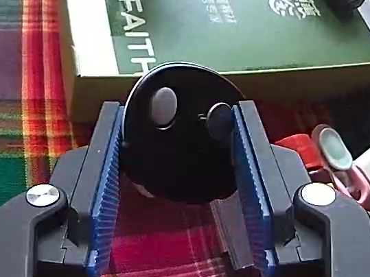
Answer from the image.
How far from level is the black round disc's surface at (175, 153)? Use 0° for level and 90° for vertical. 38°
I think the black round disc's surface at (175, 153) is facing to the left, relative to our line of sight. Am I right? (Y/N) N
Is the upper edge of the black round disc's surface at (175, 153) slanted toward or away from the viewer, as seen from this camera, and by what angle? toward by 15°
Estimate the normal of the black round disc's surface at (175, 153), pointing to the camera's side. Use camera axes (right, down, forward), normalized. [0.27, 0.22, -0.94]
